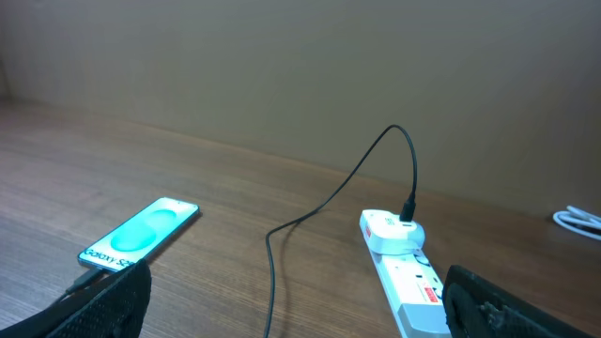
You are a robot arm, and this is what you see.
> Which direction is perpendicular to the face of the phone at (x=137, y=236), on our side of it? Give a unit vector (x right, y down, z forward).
x=0.10, y=-0.90, z=-0.41
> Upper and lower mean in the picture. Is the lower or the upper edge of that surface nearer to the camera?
The lower edge
